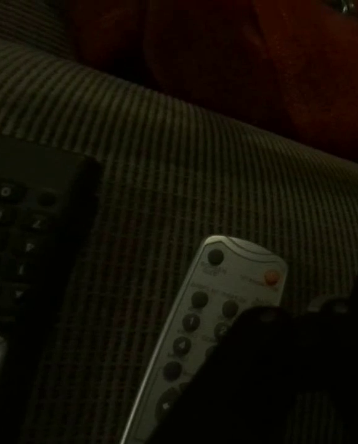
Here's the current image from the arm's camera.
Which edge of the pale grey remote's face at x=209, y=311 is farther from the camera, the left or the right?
right

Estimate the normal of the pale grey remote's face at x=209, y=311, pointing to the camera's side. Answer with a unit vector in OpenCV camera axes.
[0.13, -0.30, -0.94]

